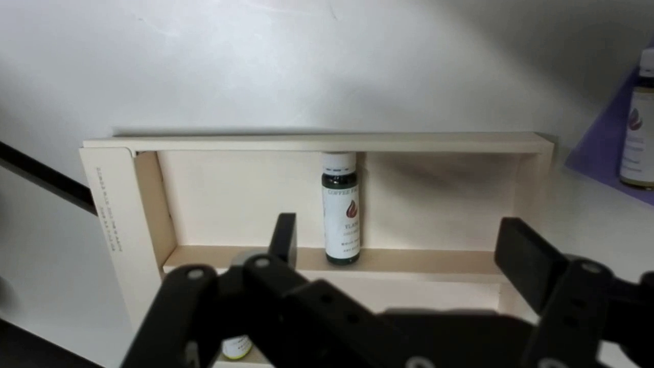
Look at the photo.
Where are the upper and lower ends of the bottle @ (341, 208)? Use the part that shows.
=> (338, 152) and (343, 265)
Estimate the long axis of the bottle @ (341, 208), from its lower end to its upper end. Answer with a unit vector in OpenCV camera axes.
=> x=-0.05, y=-0.94, z=-0.34
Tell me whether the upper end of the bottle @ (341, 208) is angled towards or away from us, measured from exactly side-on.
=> Towards us.
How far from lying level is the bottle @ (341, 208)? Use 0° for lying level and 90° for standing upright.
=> 0°.
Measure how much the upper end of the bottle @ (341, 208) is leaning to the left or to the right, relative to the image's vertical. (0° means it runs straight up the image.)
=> 3° to the left.
